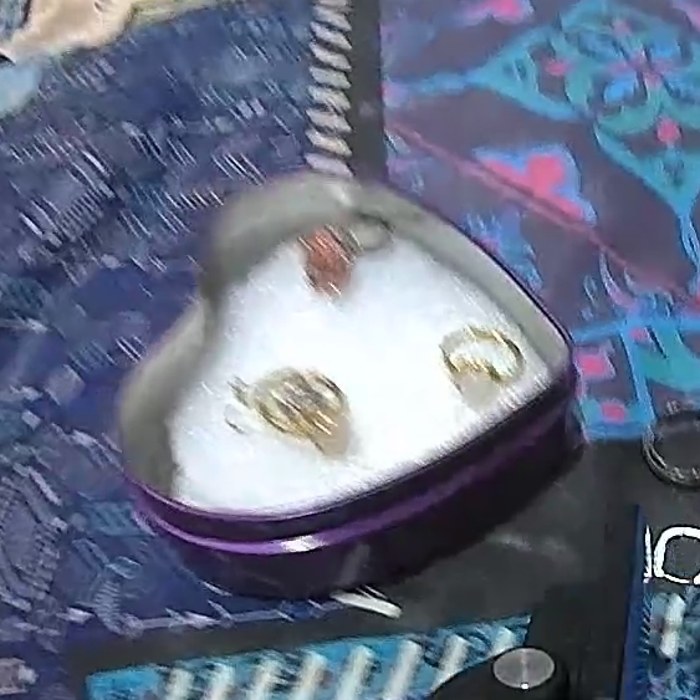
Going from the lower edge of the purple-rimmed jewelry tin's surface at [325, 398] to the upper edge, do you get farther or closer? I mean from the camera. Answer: Farther.
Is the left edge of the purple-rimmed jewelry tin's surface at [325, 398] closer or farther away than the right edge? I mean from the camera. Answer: Farther away.
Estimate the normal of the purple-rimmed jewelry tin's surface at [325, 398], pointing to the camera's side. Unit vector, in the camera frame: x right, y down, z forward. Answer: [-0.17, -0.66, -0.74]
